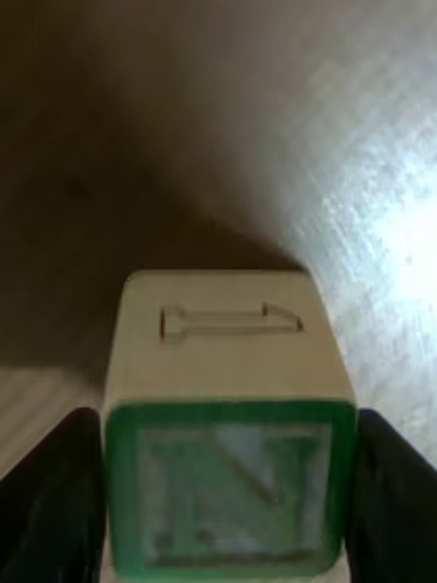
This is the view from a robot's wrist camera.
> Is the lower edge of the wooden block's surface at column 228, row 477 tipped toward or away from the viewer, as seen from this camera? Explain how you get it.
Normal (right, down, forward): (0.03, 0.42, -0.91)
Result: away
